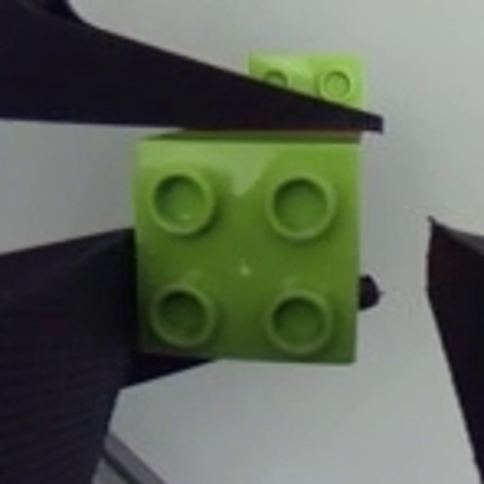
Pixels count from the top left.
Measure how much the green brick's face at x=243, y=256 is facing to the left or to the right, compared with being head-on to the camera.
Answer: Left by 7°.
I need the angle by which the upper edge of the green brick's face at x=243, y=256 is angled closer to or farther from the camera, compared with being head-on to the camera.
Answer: Closer by 12°.
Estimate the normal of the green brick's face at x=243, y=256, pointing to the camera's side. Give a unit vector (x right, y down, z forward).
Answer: [-0.12, 0.19, -0.97]
